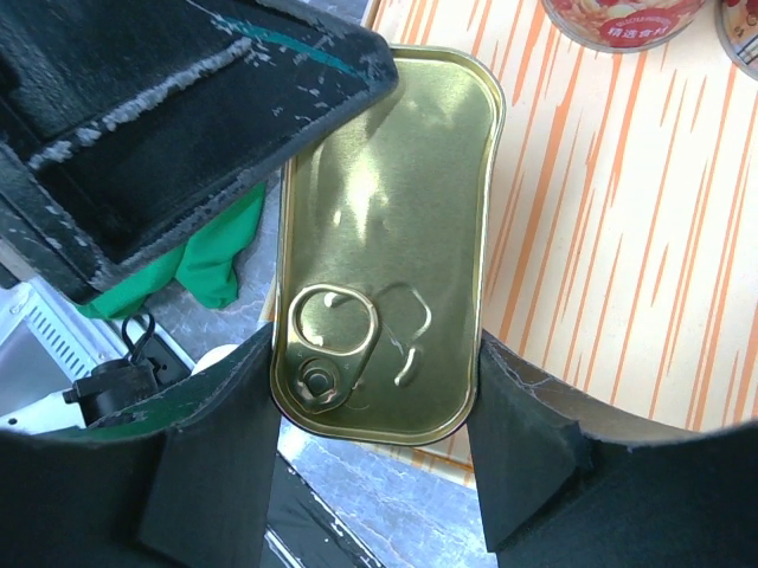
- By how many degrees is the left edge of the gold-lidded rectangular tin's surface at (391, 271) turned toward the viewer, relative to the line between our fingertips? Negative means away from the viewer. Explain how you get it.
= Normal (right, down, forward): (0.00, -0.02, -1.00)
Line between the fingertips: (1.00, 0.00, 0.01)
Result: 0
